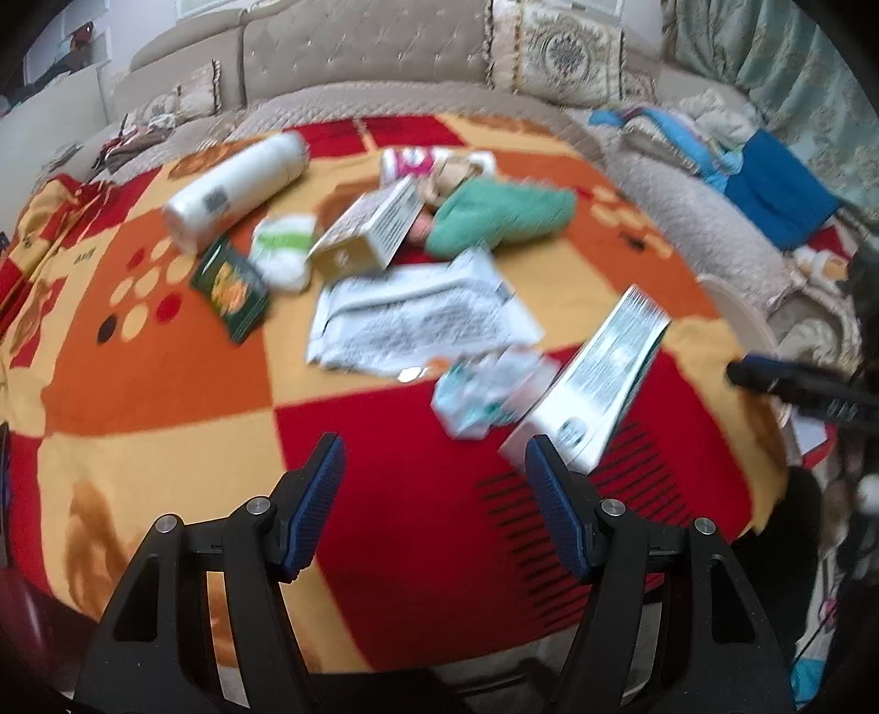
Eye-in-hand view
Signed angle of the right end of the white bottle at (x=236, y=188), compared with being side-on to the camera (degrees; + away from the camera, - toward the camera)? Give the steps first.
Ends: right (x=307, y=144); left (x=170, y=240)
Axis, left to right (right, down, forward): [0.39, -0.75, 0.54]
Result: 32
